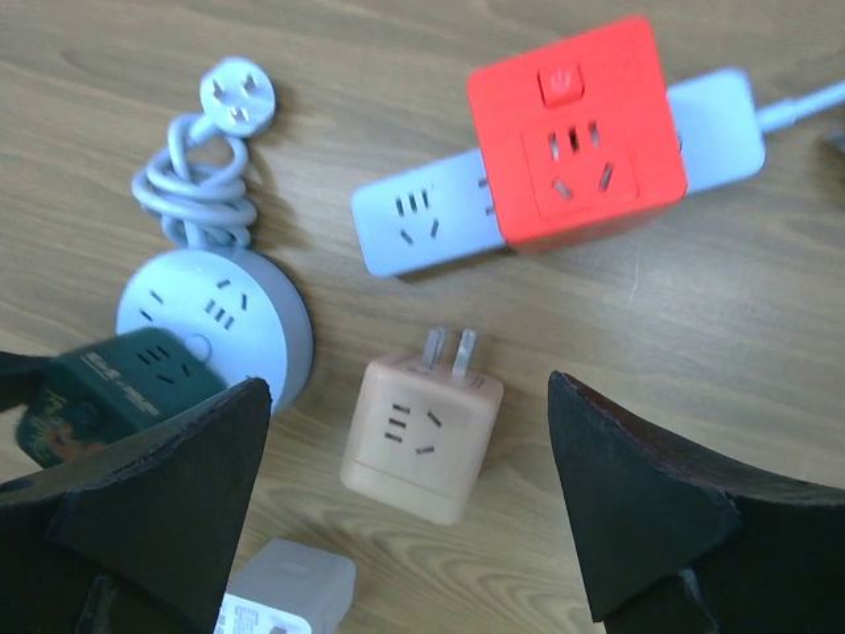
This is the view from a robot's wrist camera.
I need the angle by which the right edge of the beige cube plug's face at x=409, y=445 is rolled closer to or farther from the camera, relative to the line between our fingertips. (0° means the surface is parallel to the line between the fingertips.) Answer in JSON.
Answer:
{"direction": "closer", "degrees": 12}
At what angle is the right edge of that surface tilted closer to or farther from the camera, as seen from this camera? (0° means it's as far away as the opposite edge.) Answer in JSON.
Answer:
{"direction": "closer", "degrees": 14}
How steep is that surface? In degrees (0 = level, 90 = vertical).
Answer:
2 degrees.
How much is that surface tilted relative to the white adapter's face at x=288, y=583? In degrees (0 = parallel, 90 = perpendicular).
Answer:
89 degrees.
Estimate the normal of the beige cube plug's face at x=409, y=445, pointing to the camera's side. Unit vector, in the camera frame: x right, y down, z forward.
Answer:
[-0.21, 0.05, -0.98]
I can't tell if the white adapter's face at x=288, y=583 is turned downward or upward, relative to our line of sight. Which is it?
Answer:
Up.
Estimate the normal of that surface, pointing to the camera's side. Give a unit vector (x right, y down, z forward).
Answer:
[0.15, -0.98, -0.10]
